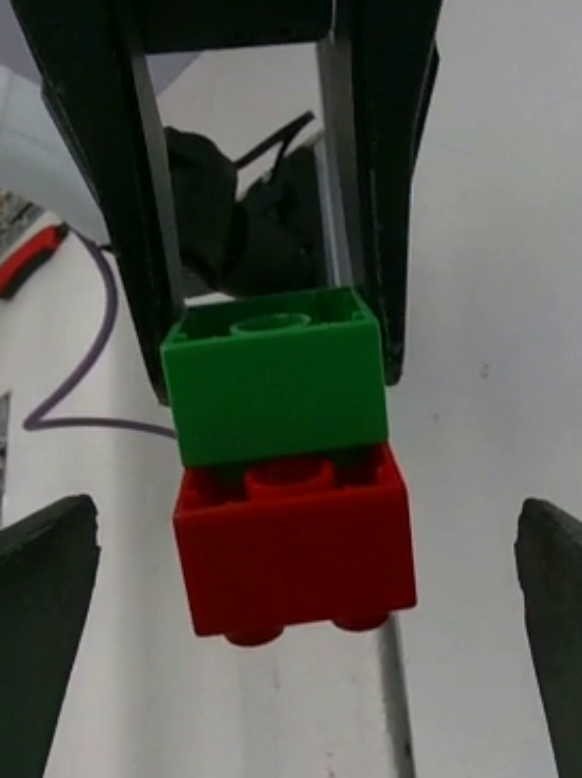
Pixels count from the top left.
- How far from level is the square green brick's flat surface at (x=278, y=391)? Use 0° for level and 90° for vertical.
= 58 deg
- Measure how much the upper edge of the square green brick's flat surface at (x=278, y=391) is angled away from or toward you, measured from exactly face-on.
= 16 deg toward me
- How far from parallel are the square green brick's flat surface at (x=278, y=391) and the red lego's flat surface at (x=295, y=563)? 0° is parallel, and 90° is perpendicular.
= 2 deg
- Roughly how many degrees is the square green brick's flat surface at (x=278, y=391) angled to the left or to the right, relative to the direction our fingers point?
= 5 deg to the right
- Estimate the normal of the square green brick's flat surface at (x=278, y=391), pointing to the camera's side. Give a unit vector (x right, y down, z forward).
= (0.01, 0.27, -0.96)
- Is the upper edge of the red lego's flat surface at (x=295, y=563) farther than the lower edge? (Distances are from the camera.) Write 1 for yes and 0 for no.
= 0
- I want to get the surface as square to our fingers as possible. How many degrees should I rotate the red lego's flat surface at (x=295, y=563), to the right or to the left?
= turn it 4 deg to the left
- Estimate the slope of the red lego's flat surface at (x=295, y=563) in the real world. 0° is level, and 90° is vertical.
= 58 deg
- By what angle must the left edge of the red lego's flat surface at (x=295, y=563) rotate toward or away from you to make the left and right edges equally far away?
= 0 deg
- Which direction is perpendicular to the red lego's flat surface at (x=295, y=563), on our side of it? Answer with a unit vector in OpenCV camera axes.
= (-0.01, 0.31, -0.95)
